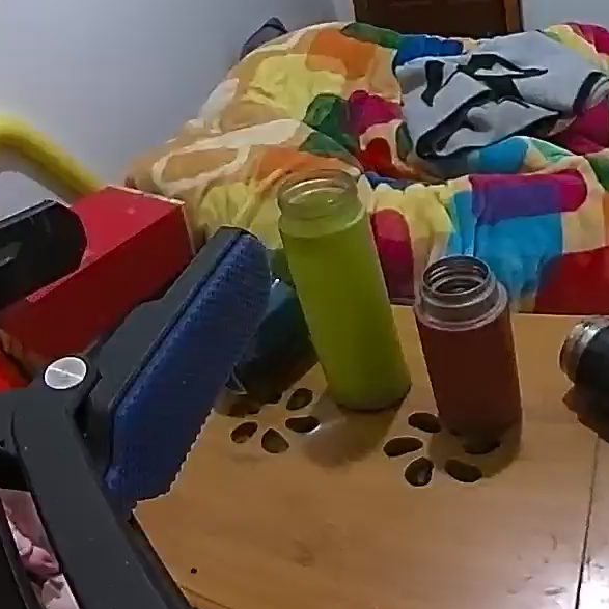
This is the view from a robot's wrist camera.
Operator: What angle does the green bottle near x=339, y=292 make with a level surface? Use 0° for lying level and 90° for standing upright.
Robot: 87°
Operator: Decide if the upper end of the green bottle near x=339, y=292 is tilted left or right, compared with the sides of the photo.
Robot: left
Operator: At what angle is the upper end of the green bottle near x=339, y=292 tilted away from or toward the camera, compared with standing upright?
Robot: away by 3°
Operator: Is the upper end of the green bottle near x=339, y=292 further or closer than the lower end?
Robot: closer
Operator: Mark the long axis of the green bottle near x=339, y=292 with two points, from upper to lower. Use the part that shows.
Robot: x=309, y=173 and x=376, y=410
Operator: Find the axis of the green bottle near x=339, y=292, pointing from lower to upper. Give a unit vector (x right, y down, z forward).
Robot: (-0.23, -0.81, -0.54)
